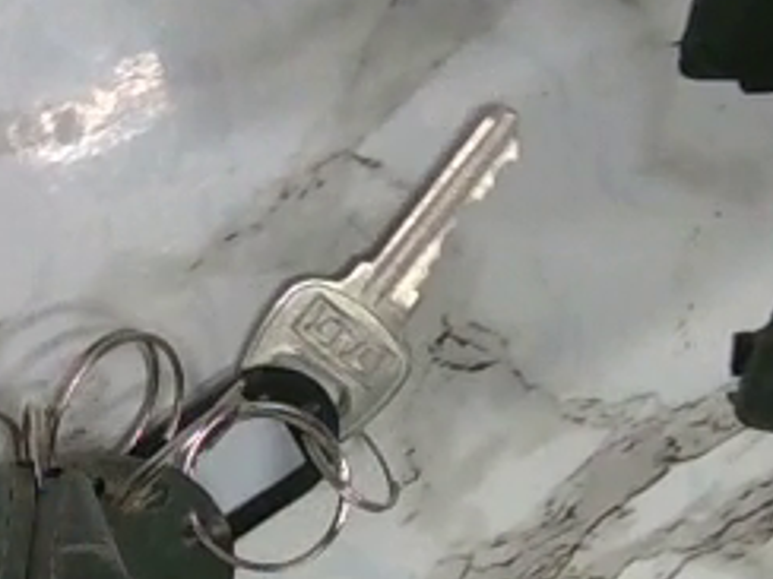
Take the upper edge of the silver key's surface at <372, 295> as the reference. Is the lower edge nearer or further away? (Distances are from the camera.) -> Further away
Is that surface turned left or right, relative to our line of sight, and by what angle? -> Right by 31°
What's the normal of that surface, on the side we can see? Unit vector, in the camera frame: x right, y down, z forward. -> [0.50, 0.31, -0.81]
